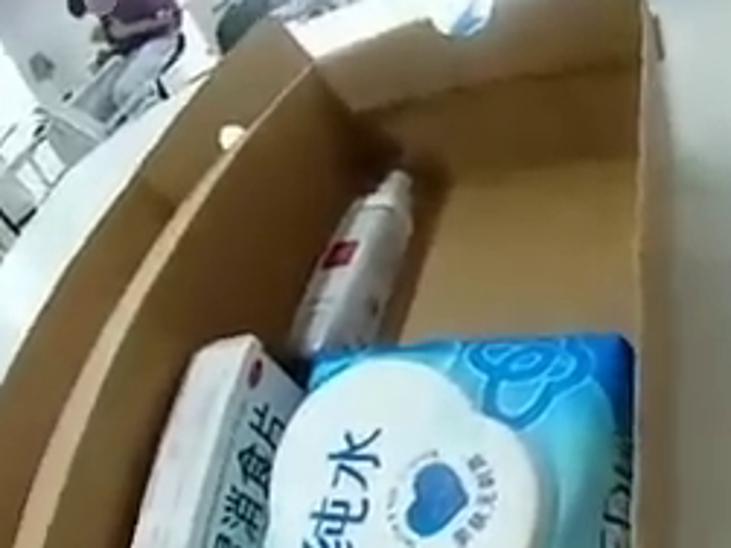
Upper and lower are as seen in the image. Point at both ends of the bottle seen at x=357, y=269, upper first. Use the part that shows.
x=408, y=175 and x=313, y=367
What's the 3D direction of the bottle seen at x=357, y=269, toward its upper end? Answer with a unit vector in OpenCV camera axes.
[0.34, -0.71, 0.61]
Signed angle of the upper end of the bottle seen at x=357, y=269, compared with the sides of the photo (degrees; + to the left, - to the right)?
-26
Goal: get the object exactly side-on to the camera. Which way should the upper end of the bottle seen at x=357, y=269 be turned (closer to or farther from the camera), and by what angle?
Turn it closer to the camera by 39°.
